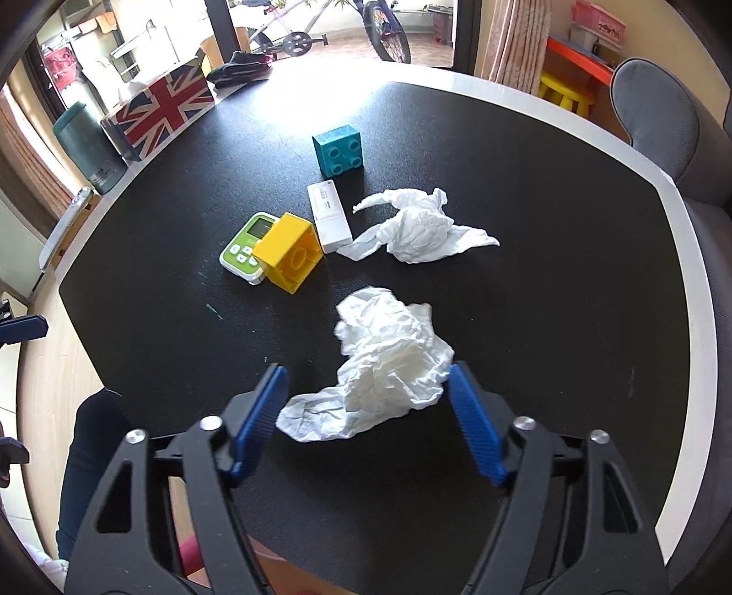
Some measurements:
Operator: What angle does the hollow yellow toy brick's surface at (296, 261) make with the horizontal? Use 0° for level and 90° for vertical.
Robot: 88°.
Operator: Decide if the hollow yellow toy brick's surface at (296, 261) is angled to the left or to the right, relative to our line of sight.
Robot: Right.
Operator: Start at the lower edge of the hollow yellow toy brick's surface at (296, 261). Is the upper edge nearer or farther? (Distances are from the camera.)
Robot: Nearer.
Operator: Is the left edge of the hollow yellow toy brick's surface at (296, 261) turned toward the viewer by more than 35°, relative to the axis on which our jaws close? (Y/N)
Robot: Y
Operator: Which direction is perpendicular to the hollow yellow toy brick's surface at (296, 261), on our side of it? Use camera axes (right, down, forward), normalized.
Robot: x=0.84, y=0.45, z=-0.32
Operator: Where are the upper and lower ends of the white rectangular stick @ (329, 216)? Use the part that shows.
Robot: (320, 181) and (339, 250)
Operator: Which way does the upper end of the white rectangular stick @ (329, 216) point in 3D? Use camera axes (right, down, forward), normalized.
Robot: x=-0.27, y=-0.86, z=0.43
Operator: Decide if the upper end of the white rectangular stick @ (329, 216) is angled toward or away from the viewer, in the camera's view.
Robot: Away.
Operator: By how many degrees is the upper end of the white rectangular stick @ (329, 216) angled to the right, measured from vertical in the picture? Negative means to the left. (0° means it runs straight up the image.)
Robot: -15
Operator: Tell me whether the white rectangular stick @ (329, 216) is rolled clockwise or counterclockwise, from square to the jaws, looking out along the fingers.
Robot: CCW.
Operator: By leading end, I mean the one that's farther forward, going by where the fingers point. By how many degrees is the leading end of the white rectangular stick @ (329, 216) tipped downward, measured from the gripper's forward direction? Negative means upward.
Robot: -48
